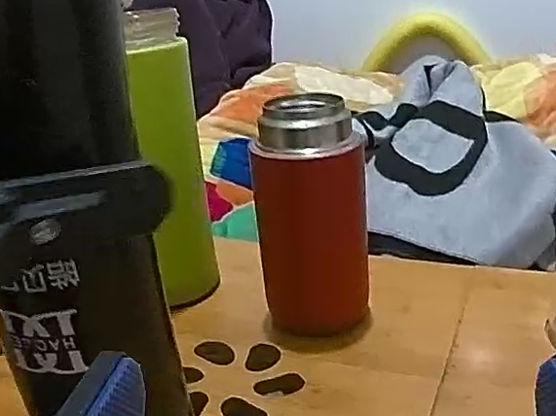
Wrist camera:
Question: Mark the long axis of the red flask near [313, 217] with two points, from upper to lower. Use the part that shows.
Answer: [303, 94] and [324, 339]

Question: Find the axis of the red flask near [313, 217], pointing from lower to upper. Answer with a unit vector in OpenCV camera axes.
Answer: (-0.10, -0.92, -0.37)

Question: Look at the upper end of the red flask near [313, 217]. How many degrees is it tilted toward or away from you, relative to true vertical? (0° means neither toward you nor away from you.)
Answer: Away from me by 1 degree

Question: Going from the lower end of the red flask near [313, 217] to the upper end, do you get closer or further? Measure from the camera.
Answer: Closer

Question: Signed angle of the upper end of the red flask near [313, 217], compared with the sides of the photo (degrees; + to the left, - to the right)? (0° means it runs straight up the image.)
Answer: 5

